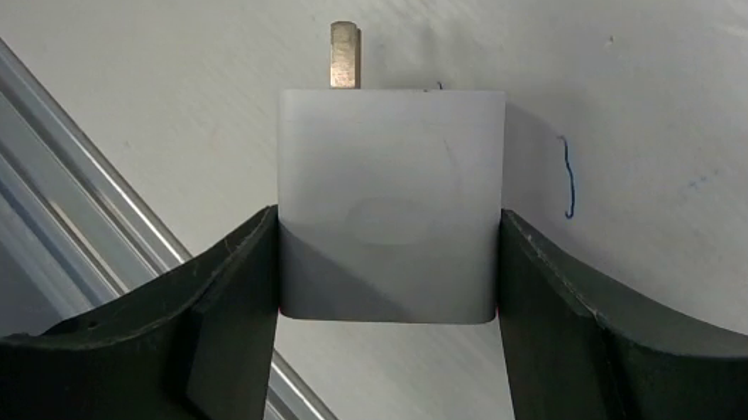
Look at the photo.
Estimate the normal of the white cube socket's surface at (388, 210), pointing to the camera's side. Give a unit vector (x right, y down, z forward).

(-0.07, 0.19, -0.98)

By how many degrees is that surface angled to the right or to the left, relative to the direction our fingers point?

to the left by 3°

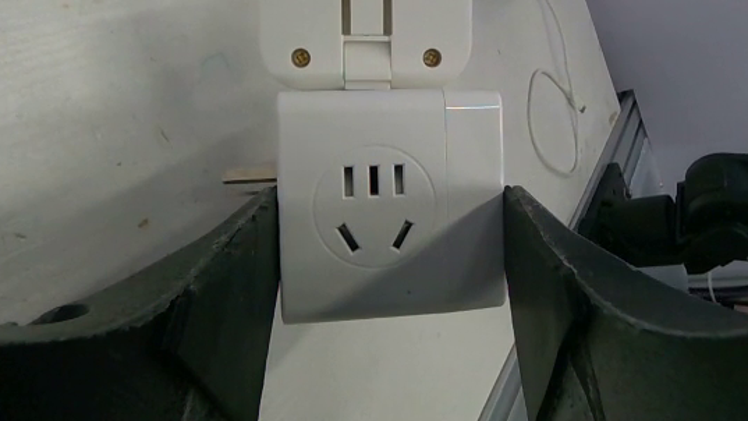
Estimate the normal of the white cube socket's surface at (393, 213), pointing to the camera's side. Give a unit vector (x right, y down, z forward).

(0.07, 0.17, -0.98)

